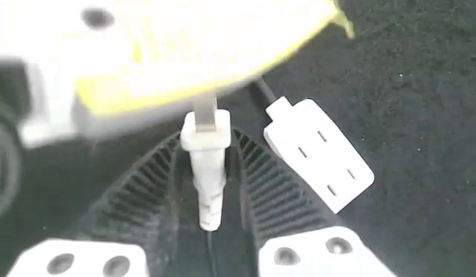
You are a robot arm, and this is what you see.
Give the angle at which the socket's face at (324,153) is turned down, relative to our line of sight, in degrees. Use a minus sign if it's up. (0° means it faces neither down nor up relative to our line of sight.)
-3
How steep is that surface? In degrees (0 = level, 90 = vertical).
5°.
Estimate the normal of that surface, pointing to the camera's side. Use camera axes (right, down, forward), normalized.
[0.03, -0.09, -1.00]
